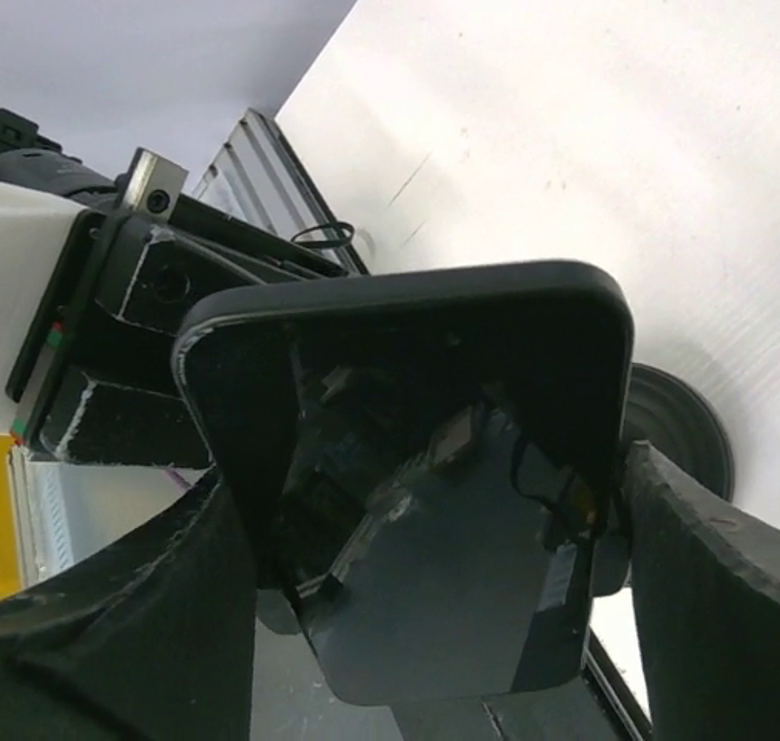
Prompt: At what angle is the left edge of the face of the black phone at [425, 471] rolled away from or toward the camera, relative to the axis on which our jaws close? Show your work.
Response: Normal (right, down, forward): [-0.02, 0.56, -0.83]
Line between the fingertips: [1.00, 0.00, -0.09]
Result: Toward the camera by 3°.

